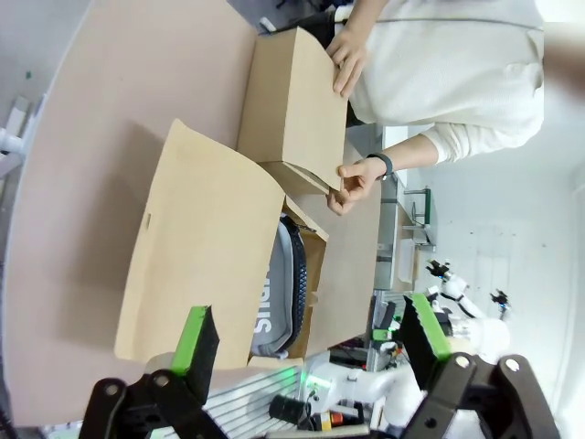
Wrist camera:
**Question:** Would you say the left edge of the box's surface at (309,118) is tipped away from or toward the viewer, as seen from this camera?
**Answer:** toward

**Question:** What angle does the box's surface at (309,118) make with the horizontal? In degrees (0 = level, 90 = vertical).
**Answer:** 0 degrees

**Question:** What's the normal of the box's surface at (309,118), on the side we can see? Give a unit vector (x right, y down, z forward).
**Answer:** x=0.86, y=0.03, z=-0.51

